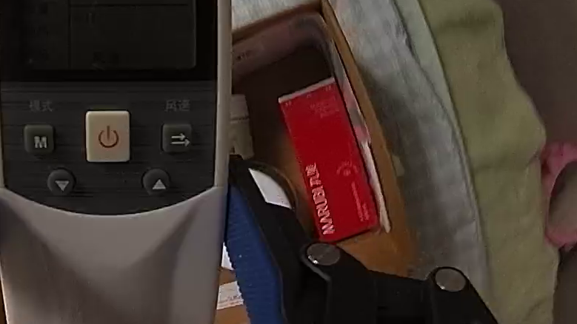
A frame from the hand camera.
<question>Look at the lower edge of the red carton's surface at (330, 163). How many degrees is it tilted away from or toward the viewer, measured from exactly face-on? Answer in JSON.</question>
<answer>{"direction": "away", "degrees": 5}</answer>
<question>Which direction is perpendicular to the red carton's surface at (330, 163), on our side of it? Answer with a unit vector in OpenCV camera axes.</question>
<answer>x=-0.02, y=0.08, z=-1.00</answer>
